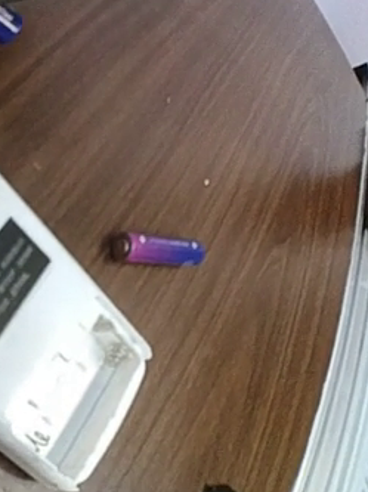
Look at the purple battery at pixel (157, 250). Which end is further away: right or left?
Right.
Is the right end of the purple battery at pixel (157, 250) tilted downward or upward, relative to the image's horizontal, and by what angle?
6° down.
